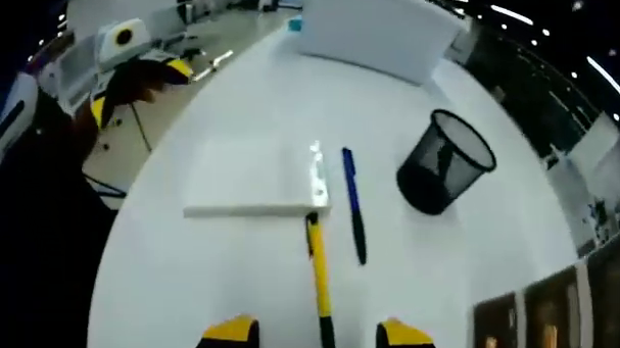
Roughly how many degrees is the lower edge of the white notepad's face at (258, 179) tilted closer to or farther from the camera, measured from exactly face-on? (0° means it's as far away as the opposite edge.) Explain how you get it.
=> Normal (right, down, forward): [0.13, -0.65, -0.75]
Result: 40 deg closer to the camera
